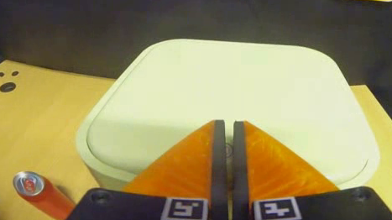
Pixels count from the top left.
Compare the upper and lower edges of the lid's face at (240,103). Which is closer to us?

lower

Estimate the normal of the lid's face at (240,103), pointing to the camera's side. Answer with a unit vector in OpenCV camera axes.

[-0.02, -0.73, -0.68]

